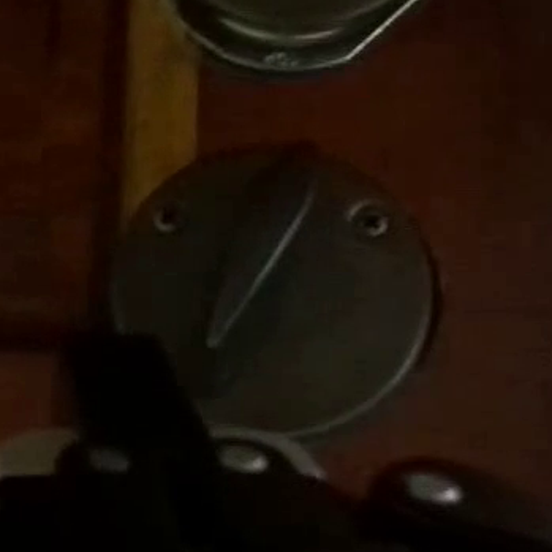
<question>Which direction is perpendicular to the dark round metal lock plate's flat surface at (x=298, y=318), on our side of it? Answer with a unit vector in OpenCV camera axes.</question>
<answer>x=0.07, y=-0.29, z=-0.95</answer>
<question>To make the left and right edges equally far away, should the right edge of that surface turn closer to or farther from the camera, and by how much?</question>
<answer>Turn it 5° closer to the camera.</answer>
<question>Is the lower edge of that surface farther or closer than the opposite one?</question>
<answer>Closer.</answer>
